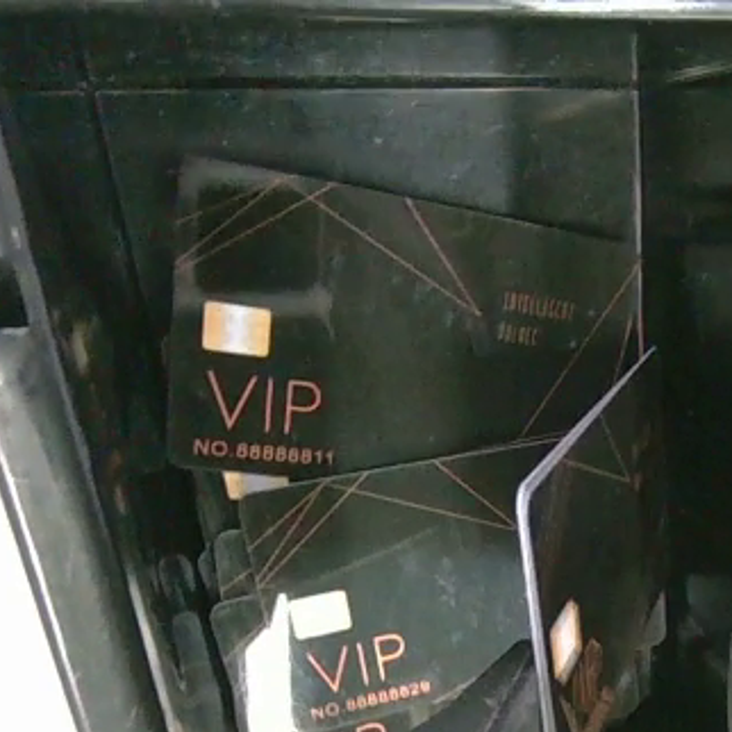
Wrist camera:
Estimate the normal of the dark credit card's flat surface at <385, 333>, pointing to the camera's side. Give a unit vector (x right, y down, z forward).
(0.12, 0.10, -0.99)
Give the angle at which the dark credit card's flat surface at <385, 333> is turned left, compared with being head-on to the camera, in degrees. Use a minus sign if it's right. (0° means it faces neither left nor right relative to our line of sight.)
-8
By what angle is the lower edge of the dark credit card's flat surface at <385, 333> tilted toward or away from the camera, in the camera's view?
away from the camera by 4°
